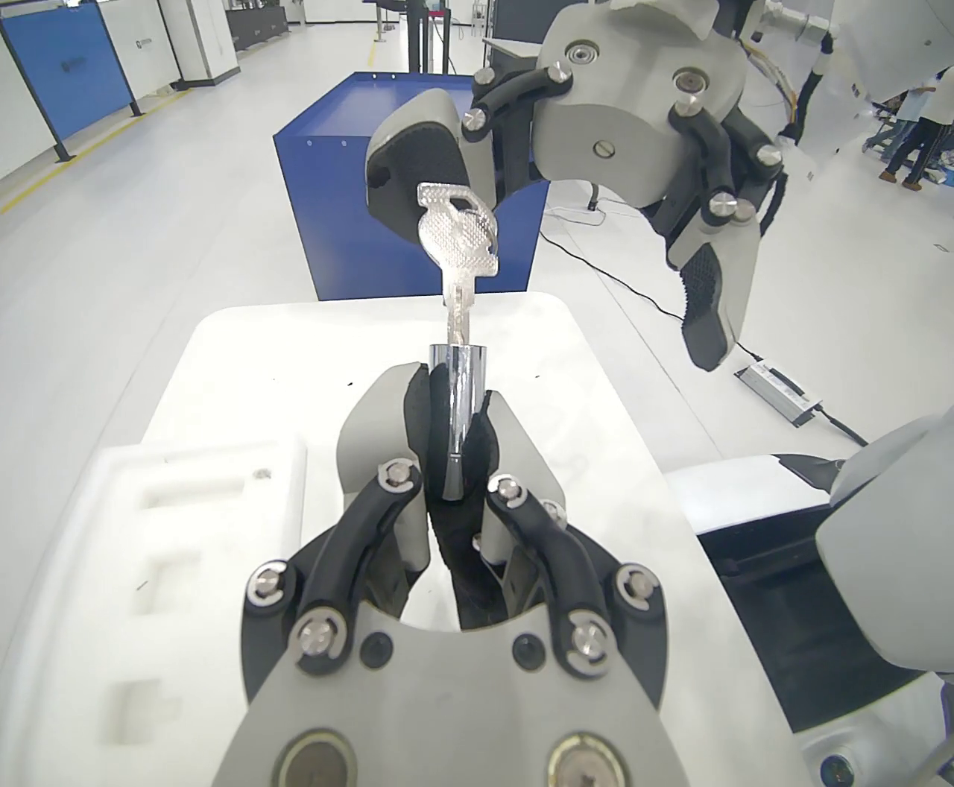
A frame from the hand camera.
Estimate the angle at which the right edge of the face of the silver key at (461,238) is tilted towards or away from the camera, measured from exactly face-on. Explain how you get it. Normal (right, down, forward): [0.13, 0.13, -0.98]
Result: Away from the camera by 5°.
